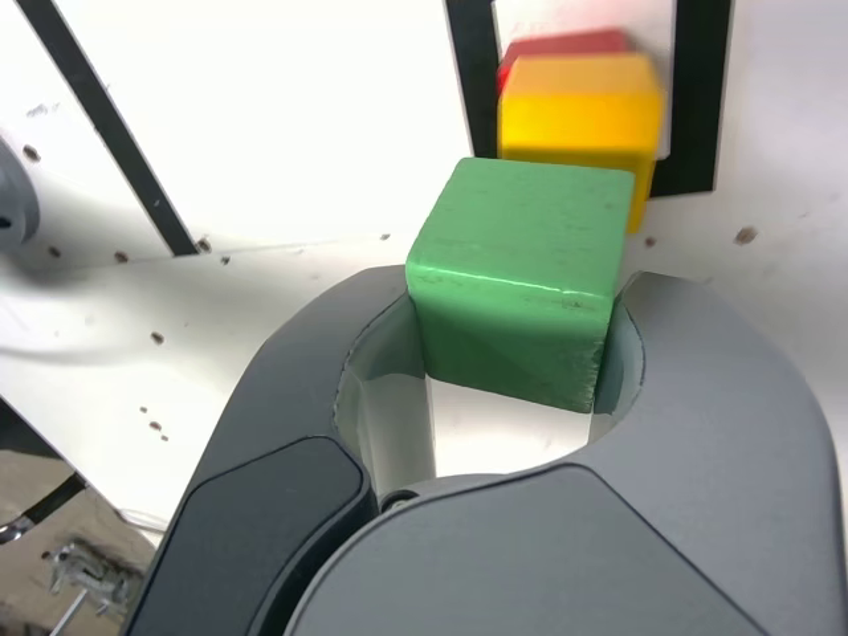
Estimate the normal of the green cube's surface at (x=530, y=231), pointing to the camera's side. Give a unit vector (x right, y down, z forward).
x=-0.13, y=-0.63, z=-0.76
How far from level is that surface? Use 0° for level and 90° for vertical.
78 deg
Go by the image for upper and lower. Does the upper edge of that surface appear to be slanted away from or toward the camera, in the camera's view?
Away
